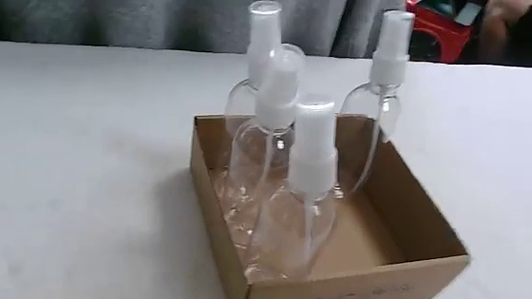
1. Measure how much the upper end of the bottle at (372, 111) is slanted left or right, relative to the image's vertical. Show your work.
Ends: upper (404, 11); lower (343, 198)
Result: 18° right
